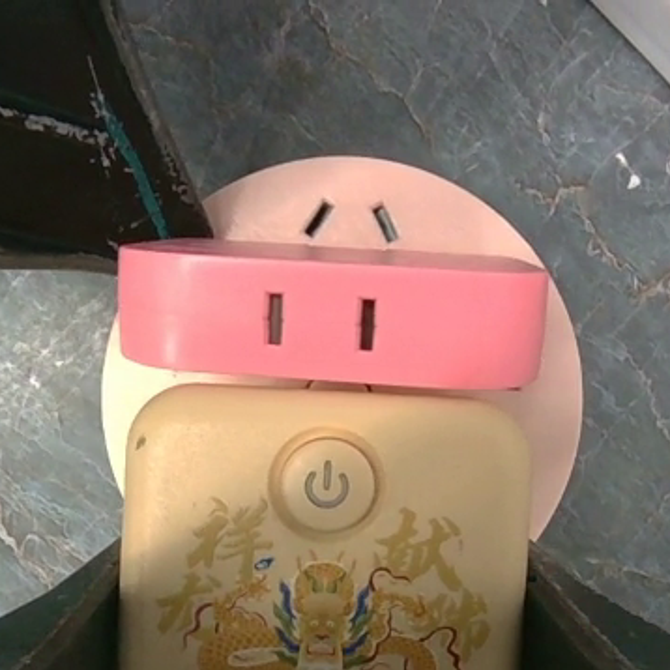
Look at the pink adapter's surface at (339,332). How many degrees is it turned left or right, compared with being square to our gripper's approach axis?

left by 2 degrees

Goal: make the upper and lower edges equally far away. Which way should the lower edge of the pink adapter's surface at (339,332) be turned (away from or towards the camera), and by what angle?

turn it away from the camera by 3 degrees

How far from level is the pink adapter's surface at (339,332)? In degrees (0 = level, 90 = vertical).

1 degree

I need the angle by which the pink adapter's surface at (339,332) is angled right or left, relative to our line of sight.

left by 1 degree

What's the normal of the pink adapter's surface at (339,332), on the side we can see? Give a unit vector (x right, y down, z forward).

(-0.02, -0.05, -1.00)

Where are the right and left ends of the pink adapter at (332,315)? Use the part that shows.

(546,326) and (117,305)

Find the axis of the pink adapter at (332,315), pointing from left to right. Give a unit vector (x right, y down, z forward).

(1.00, 0.05, -0.03)

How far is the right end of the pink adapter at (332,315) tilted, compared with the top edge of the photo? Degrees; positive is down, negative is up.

3

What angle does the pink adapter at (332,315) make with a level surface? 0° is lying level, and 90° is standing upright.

1 degree

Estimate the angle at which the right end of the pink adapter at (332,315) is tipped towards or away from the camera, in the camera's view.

towards by 2 degrees

